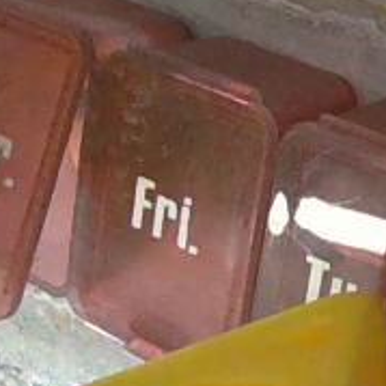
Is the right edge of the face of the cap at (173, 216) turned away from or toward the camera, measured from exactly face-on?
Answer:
toward
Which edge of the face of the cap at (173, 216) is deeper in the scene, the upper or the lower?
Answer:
lower
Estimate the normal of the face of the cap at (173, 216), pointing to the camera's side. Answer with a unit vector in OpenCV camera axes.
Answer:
[-0.62, 0.27, -0.74]
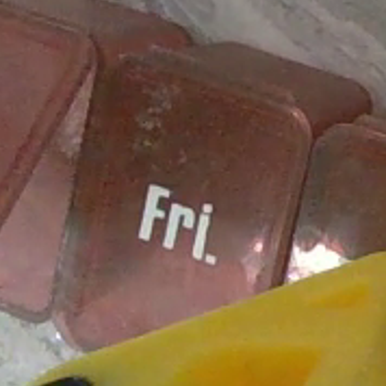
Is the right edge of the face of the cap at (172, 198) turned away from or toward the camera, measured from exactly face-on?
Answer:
toward
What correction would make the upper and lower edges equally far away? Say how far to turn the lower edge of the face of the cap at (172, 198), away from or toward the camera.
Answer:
turn it 17 deg toward the camera
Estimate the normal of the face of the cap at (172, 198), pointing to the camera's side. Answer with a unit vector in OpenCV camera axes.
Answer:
[-0.53, 0.25, -0.81]
